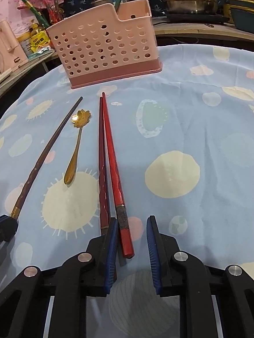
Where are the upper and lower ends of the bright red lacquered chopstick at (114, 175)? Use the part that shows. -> (103, 92) and (129, 258)
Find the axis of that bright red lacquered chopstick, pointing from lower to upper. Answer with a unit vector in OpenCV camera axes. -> [-0.16, -0.75, 0.64]
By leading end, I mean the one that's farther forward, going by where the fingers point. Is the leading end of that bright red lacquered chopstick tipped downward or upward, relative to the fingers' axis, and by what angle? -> 38° up
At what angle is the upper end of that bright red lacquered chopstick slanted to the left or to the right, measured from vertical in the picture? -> 9° left
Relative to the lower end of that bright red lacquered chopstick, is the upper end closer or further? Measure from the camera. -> Further
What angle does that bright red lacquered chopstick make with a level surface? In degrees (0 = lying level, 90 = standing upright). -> 1°
